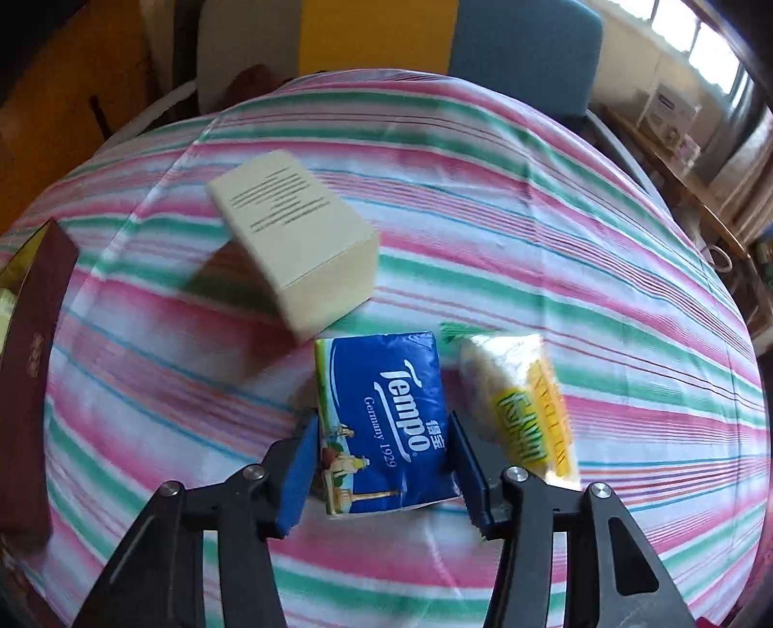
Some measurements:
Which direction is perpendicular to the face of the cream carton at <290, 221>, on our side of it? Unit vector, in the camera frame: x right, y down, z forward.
(0.08, -0.45, -0.89)

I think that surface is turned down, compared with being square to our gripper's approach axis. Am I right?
No

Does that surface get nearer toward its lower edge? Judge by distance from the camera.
Yes

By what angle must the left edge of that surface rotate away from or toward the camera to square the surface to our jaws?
Turn it 4° away from the camera

